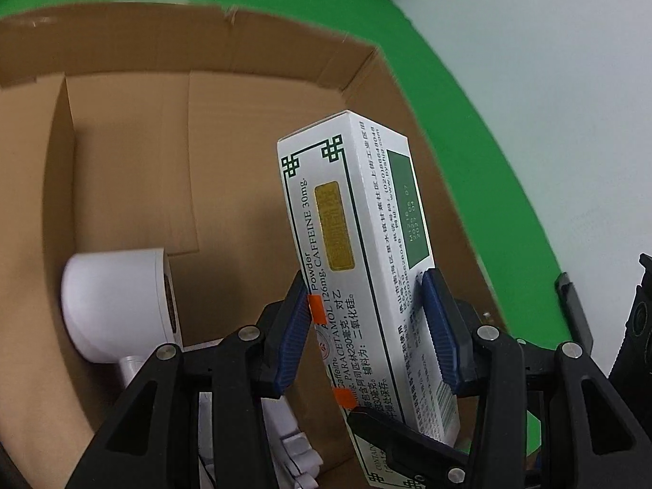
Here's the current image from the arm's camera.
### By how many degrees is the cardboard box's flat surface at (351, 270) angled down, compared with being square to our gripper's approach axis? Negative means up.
-13

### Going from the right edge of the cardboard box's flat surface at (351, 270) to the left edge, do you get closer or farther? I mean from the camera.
farther

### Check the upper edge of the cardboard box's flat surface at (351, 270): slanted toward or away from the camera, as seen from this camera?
toward

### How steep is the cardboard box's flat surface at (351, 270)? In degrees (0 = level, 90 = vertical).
66 degrees

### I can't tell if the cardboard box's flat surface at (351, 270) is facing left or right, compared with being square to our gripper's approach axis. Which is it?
left

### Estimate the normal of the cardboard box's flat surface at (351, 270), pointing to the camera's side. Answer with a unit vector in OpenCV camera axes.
(-0.50, 0.19, -0.85)

